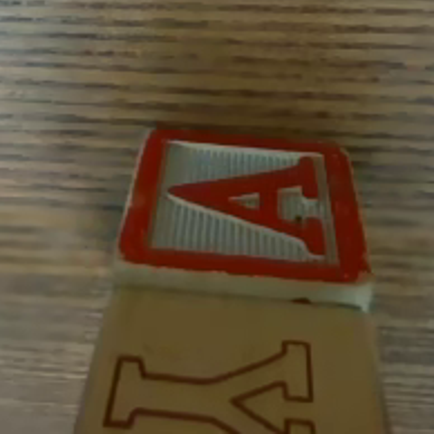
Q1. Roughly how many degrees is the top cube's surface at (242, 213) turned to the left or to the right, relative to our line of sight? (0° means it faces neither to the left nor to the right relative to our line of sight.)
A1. 7° to the right.

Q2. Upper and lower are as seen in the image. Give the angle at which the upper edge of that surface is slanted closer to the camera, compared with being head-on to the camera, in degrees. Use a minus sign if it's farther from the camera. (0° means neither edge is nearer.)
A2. -51

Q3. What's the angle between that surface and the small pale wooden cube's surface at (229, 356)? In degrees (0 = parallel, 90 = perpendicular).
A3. 1°.

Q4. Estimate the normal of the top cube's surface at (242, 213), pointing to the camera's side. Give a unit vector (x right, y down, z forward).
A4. x=0.06, y=-0.77, z=-0.64

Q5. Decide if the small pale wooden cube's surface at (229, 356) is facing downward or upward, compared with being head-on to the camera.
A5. Upward.

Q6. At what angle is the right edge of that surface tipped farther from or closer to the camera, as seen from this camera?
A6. 5° farther from the camera.

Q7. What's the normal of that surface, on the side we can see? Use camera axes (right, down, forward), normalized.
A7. x=0.06, y=-0.76, z=-0.65

